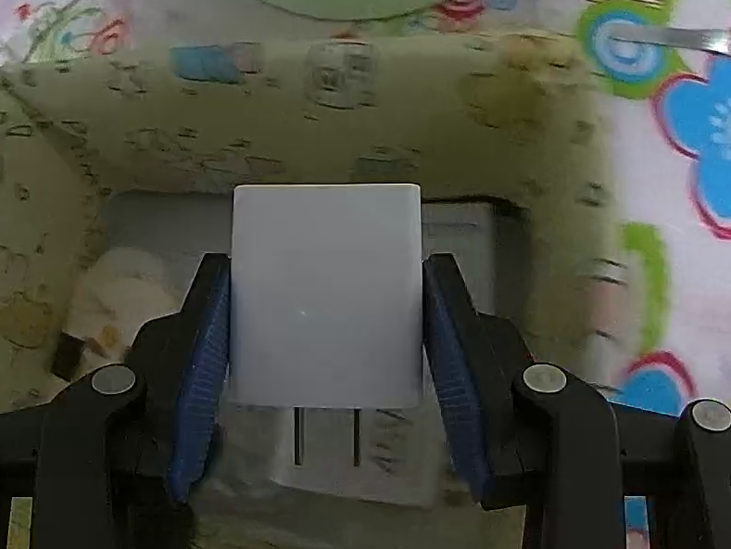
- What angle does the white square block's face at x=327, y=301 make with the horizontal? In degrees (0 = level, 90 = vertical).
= 14 deg.
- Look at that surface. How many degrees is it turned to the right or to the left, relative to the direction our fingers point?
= Left by 8 deg.
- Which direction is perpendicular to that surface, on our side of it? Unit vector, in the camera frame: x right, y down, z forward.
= (-0.05, -0.01, -1.00)
